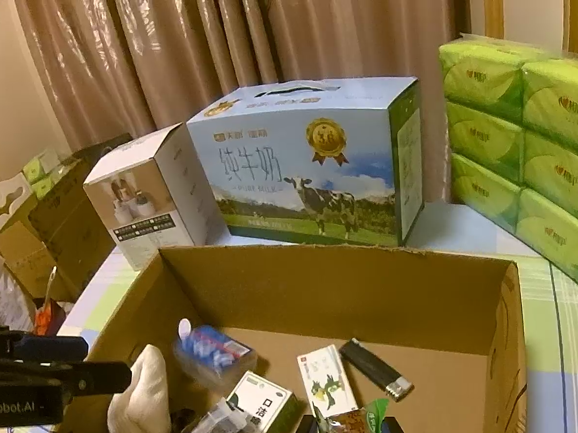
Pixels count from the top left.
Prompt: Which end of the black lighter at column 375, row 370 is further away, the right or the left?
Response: the left end

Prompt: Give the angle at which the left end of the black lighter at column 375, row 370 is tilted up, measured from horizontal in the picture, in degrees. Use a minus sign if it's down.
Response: 39

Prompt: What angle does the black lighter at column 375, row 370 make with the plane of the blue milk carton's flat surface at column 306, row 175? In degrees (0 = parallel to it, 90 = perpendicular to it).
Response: 23°

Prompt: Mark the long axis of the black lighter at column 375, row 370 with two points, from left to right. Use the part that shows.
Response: column 343, row 344 and column 408, row 396

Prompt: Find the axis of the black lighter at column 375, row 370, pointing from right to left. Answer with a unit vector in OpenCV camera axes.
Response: (-0.60, -0.36, 0.71)

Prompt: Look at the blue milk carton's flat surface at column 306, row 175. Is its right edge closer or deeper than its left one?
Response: closer

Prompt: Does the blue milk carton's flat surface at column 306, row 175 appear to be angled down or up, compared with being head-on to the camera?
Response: down

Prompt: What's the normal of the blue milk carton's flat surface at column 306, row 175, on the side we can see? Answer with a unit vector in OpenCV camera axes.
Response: (-0.47, 0.57, -0.67)

